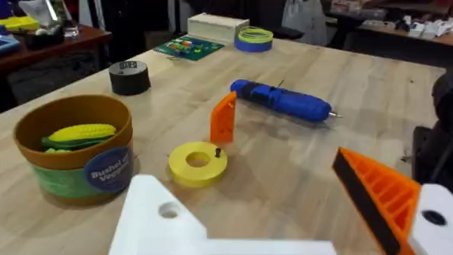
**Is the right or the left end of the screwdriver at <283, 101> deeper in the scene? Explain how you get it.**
Ends: left <231, 86>; right <341, 117>
Axis, right to left (right, down, forward): (-0.83, -0.32, 0.45)
Result: The left end

